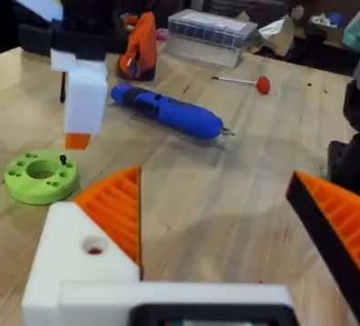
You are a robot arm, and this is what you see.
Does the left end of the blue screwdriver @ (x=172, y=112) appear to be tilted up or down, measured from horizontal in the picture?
Up

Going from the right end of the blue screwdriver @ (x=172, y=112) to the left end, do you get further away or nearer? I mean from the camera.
Further away

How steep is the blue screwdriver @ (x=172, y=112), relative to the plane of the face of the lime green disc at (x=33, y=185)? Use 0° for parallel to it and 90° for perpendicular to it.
1°

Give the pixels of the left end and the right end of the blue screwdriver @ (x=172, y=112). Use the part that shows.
(x=111, y=89) and (x=233, y=135)

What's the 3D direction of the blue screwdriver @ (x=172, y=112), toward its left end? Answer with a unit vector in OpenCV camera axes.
(-0.87, -0.39, 0.31)

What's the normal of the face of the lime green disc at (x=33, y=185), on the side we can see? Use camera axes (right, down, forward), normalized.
(0.16, -0.78, -0.60)

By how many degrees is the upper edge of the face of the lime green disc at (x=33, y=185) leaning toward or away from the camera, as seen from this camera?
Away by 48°

